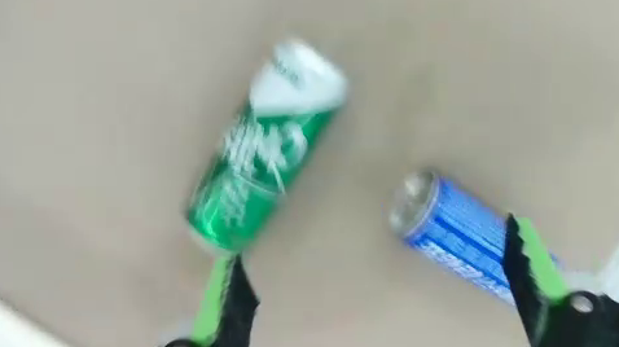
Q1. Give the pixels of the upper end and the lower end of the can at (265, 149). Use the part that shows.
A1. (322, 53) and (210, 246)

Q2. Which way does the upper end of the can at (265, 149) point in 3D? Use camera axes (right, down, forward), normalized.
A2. x=0.51, y=-0.83, z=-0.23

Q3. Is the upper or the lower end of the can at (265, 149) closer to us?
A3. the upper end

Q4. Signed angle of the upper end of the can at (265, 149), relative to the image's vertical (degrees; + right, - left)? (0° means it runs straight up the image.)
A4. 30

